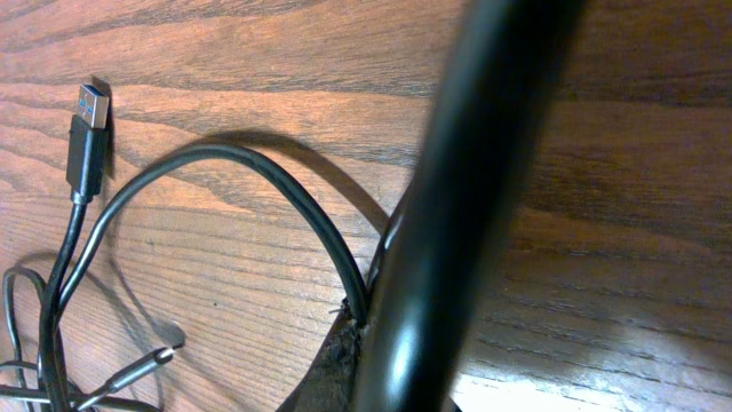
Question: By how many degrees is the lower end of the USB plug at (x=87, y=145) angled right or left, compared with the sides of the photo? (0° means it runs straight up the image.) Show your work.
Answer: Ends: lower (x=81, y=203); upper (x=93, y=85)
Result: 6° left

